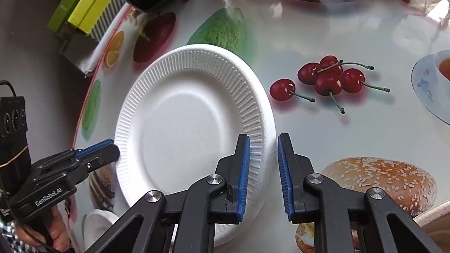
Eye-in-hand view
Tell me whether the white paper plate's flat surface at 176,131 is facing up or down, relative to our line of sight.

up

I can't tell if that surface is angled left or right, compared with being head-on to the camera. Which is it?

left

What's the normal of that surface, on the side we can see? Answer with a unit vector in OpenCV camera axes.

x=-0.46, y=-0.17, z=-0.87

